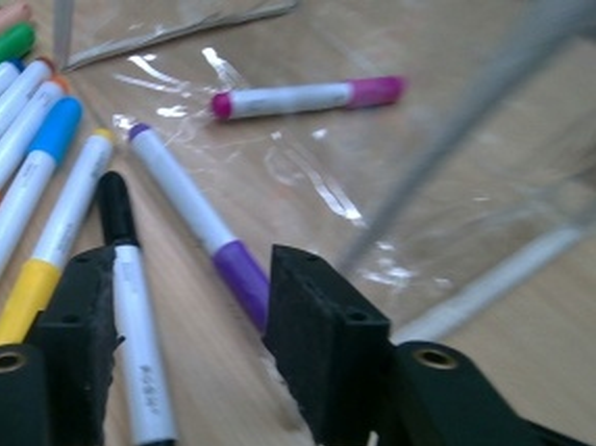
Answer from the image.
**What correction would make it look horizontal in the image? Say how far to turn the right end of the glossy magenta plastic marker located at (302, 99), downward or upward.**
turn it downward by 5°

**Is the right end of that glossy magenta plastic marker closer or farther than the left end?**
farther

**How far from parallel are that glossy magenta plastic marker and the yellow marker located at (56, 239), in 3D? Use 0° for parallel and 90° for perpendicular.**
57°

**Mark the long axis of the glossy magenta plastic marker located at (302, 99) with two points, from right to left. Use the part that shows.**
(404, 90) and (211, 107)

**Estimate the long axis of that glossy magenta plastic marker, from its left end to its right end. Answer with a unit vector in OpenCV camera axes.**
(0.79, -0.16, 0.59)

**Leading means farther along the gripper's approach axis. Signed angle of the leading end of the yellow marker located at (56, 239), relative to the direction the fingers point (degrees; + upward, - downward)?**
36

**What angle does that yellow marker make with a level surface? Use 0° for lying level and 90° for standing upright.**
1°

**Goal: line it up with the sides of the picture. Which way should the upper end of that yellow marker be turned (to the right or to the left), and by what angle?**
turn it to the left by 25°

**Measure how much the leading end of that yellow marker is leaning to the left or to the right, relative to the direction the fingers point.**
to the right by 17°

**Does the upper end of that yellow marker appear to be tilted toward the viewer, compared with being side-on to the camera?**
no

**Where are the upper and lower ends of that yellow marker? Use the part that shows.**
(107, 131) and (4, 350)

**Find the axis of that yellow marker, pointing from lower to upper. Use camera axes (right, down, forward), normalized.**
(0.05, -0.75, 0.66)

